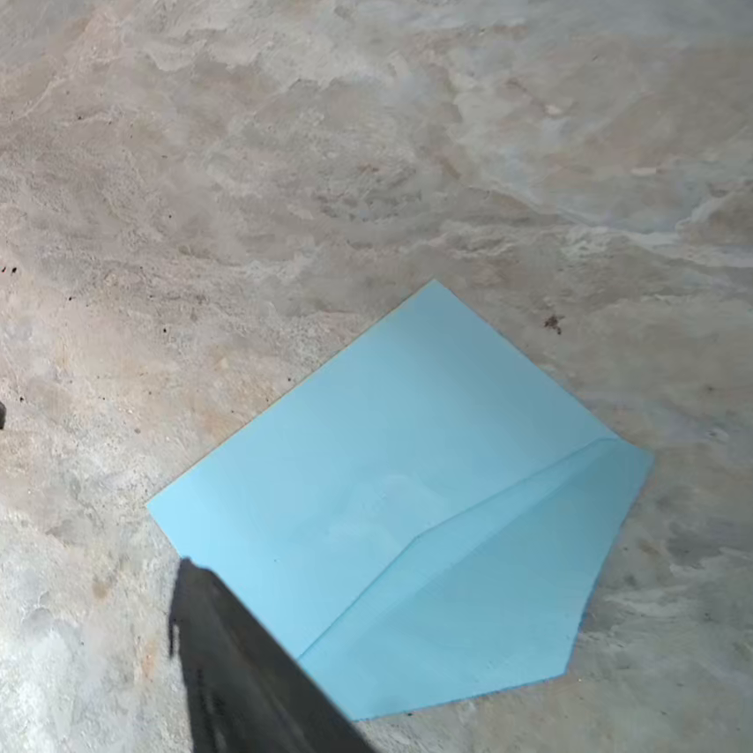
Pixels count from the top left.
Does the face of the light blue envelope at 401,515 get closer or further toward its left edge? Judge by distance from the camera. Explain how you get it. Normal (right, down, forward): [0.21, -0.21, -0.95]
Result: Closer
